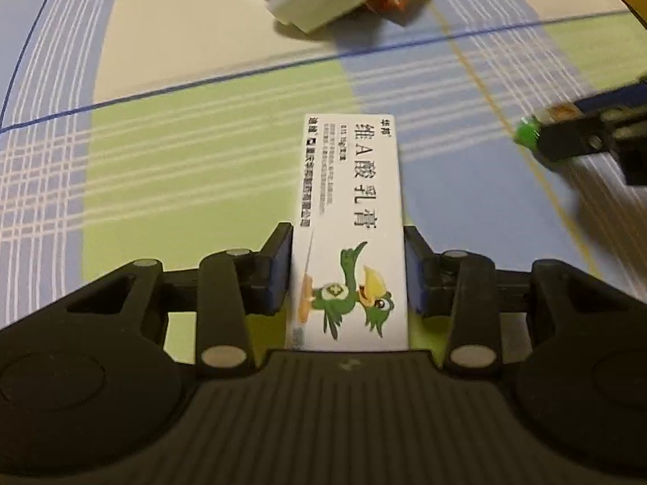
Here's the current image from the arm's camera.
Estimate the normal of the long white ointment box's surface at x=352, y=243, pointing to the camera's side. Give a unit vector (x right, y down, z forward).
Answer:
(-0.03, -0.42, -0.91)
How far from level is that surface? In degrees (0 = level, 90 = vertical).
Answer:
4°
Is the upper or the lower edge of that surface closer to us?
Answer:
Lower
